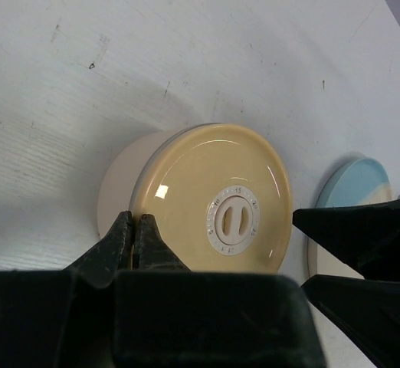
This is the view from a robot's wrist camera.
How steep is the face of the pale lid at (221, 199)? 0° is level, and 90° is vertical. 3 degrees
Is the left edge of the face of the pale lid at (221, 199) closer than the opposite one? yep
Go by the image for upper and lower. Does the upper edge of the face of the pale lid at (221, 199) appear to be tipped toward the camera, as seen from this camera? yep
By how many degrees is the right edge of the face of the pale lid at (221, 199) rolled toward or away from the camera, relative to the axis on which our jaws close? 29 degrees away
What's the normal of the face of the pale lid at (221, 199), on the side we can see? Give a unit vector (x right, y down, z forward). (0.62, 0.10, -0.78)
